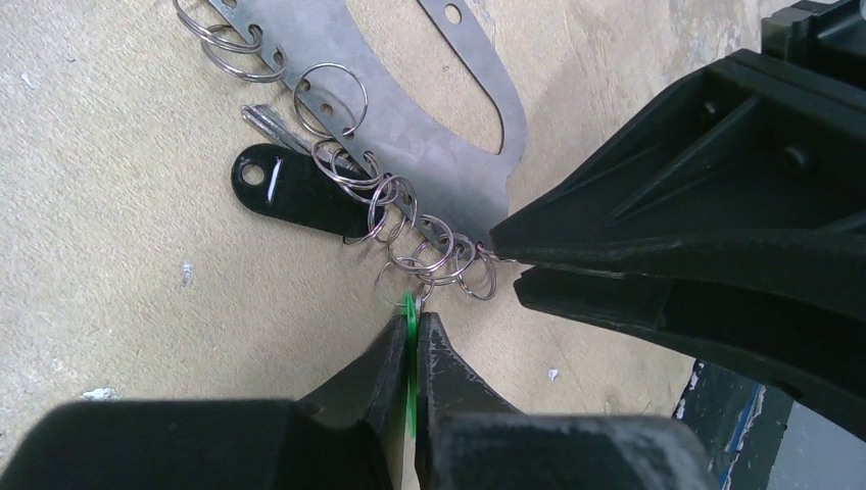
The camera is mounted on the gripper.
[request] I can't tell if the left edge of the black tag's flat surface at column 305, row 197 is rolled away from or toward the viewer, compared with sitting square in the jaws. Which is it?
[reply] Toward.
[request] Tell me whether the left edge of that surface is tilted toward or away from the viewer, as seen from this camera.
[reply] Toward.
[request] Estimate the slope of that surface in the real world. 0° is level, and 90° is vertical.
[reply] 2 deg.
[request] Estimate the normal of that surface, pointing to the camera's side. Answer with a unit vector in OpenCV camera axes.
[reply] (0.54, -0.05, -0.84)
